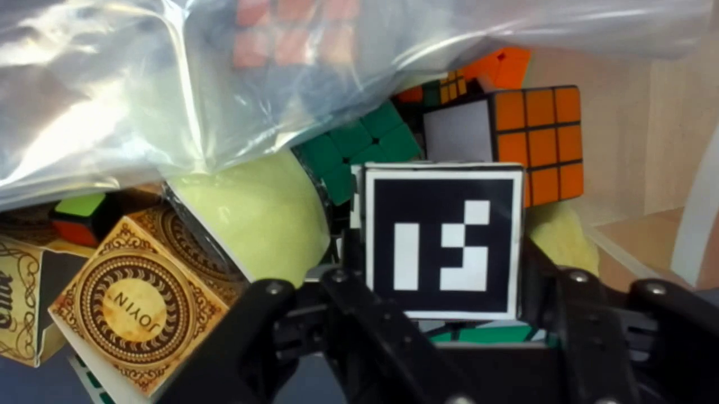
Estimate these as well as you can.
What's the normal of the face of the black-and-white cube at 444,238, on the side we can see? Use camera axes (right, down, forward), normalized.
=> x=-0.01, y=0.14, z=-0.99
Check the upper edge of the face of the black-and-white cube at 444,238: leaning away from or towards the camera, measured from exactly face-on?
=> Towards the camera.
